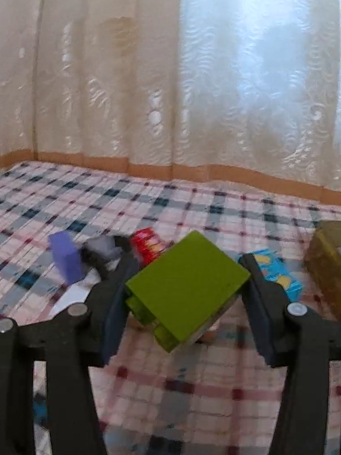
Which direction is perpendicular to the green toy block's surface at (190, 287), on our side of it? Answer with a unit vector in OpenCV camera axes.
[-0.01, -0.56, -0.83]

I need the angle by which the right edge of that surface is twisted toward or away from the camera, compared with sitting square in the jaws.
away by 1 deg

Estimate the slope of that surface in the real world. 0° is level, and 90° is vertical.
23 deg

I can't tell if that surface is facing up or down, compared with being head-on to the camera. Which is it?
up

